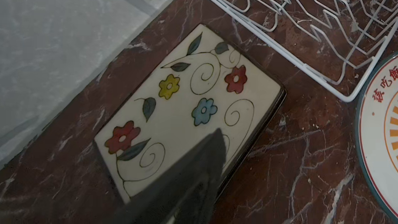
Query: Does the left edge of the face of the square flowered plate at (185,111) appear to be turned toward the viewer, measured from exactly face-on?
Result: No.
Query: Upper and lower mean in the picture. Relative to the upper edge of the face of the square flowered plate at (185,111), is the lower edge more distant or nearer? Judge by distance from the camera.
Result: Nearer.
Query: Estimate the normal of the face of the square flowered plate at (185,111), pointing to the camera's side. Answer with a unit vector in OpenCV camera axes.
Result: x=-0.61, y=-0.23, z=-0.76
